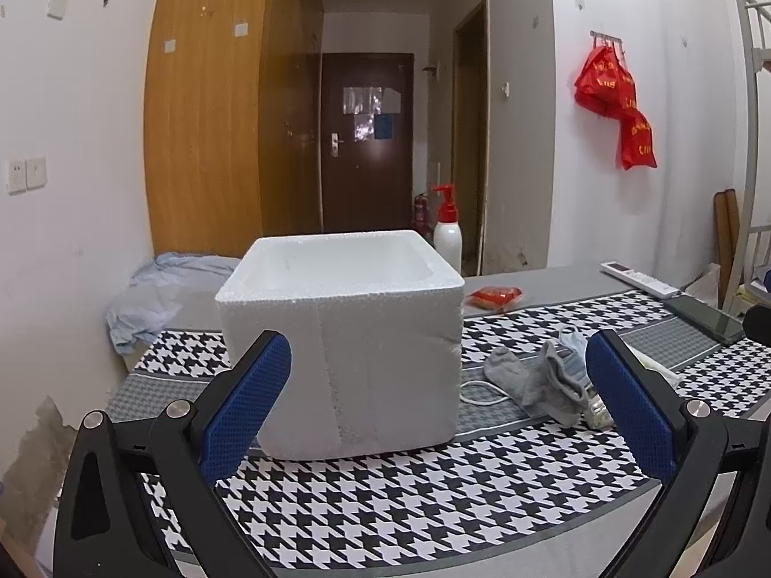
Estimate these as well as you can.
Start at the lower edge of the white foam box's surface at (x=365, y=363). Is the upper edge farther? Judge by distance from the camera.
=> No.
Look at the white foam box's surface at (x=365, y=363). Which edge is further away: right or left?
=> The right edge.
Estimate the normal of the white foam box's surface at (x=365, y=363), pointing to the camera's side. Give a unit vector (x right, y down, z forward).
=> x=0.22, y=0.37, z=-0.90
